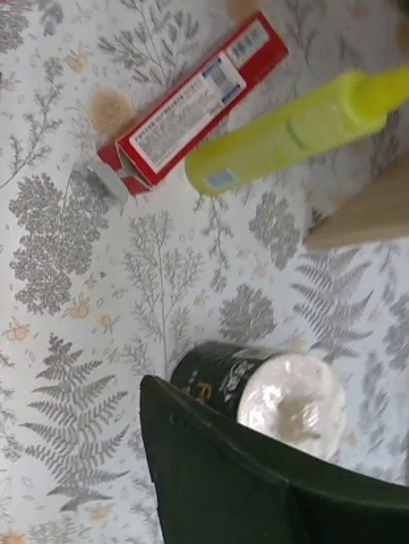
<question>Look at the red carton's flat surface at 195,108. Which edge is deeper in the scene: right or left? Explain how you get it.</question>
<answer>Normal (right, down, forward): x=0.54, y=-0.07, z=-0.84
Result: the right edge</answer>
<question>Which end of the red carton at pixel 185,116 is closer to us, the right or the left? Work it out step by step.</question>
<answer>Ends: right 276,31; left 109,187
Axis, left to right (right, down, forward): x=0.62, y=-0.66, z=0.44
Result: the left end</answer>
